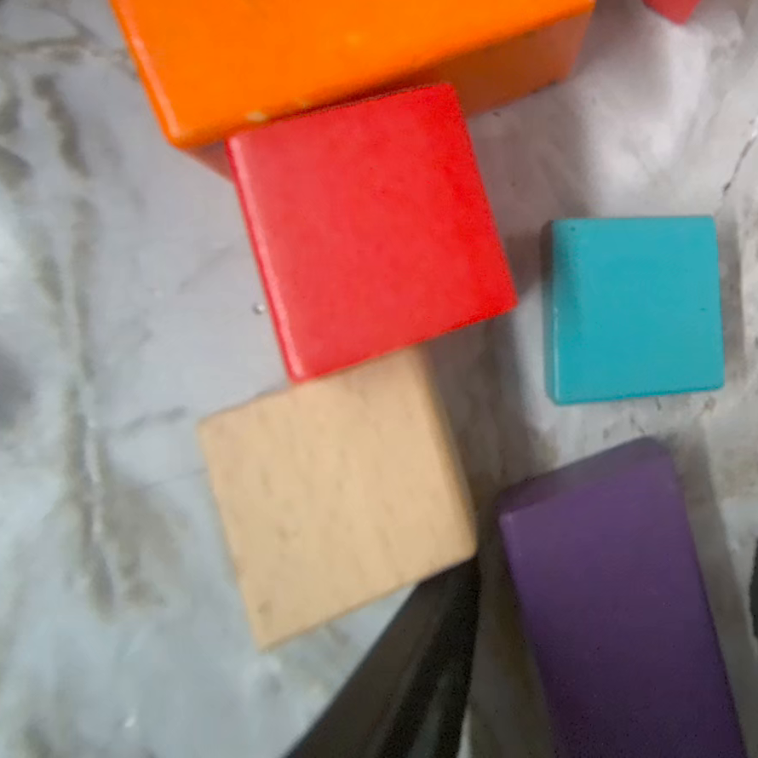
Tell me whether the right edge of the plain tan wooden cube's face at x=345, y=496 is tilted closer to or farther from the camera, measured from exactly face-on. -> Closer to the camera.
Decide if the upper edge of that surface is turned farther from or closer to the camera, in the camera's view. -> Closer to the camera.
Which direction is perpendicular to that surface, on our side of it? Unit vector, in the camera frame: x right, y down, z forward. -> (-0.15, 0.10, -0.98)
